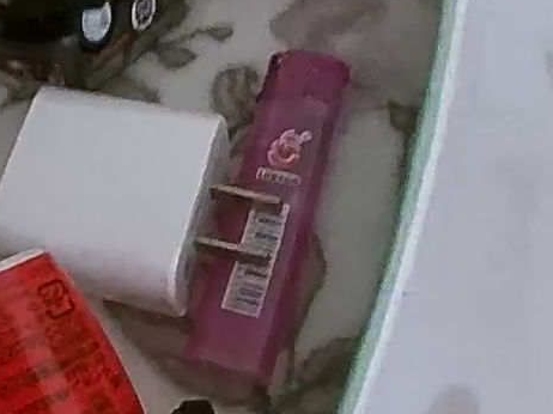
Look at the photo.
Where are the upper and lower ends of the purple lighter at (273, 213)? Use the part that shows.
(316, 51) and (224, 374)

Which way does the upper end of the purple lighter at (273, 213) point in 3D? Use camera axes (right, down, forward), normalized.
(0.25, -0.88, 0.40)

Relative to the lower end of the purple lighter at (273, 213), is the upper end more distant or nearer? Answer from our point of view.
More distant.

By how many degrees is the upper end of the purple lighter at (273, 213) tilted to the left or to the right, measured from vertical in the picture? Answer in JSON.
{"direction": "right", "degrees": 16}

